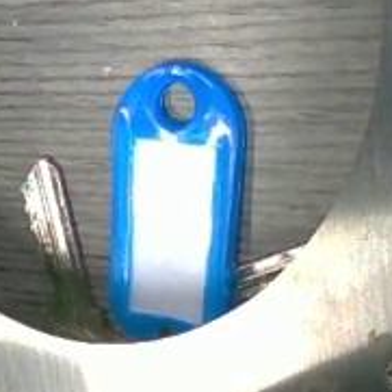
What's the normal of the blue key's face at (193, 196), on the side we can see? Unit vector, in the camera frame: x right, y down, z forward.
(-0.35, 0.23, -0.91)
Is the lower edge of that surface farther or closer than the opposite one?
farther
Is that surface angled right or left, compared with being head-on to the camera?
left
